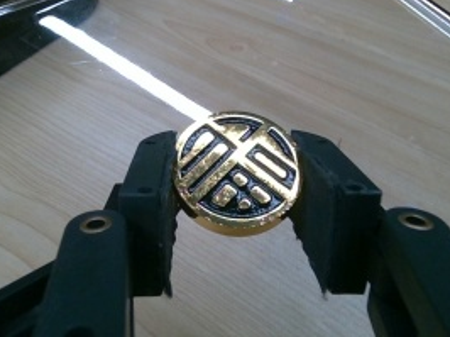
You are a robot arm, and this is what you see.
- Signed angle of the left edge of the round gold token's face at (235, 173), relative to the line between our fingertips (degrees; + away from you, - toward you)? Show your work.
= Normal (right, down, forward): (0.00, -0.45, -0.89)
Line between the fingertips: (1.00, 0.00, 0.07)
Result: 4
